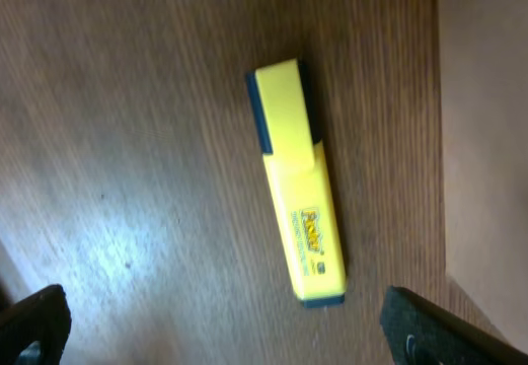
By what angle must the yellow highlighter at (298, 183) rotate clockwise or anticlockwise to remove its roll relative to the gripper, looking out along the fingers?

turn it 16° clockwise

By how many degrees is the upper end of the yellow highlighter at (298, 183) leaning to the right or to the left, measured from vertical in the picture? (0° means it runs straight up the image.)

13° left

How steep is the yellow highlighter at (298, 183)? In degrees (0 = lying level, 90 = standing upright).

2°

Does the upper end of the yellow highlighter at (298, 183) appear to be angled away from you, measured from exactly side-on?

no

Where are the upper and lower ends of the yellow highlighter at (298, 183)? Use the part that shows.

(272, 65) and (325, 306)

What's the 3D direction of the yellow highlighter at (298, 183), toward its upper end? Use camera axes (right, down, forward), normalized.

(-0.24, -0.89, -0.40)

